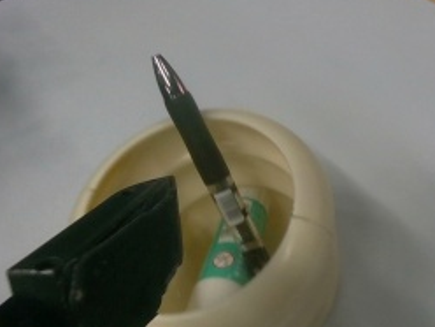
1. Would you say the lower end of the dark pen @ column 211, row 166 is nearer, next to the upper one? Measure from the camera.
No
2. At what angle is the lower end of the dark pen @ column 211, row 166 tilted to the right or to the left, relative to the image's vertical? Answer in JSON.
{"direction": "right", "degrees": 27}
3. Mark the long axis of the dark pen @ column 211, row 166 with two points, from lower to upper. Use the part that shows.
column 264, row 269 and column 155, row 55
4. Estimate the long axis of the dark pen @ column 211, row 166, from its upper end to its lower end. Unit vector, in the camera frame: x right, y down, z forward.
(0.42, 0.88, 0.24)
